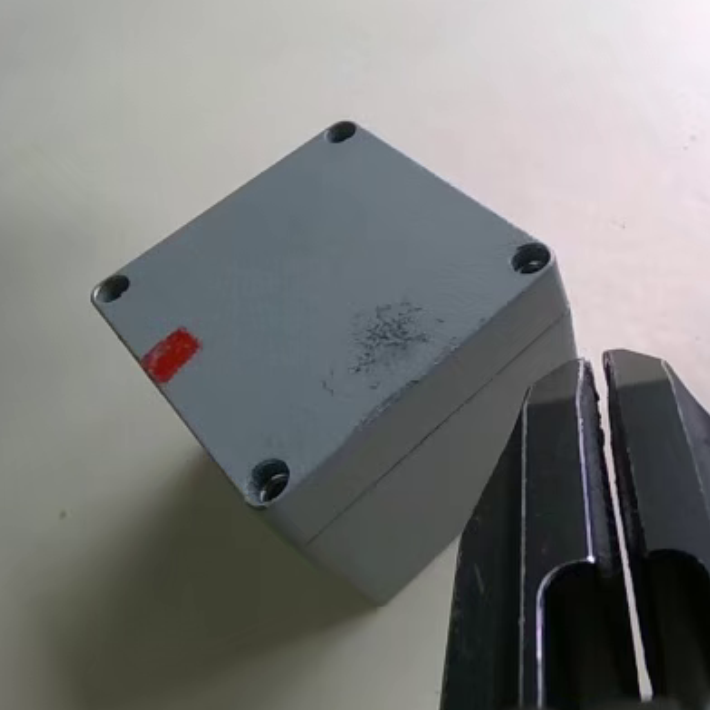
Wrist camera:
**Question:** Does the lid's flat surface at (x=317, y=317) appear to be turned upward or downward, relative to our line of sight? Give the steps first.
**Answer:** Normal (right, down, forward): [-0.34, -0.54, -0.77]
Result: Up.

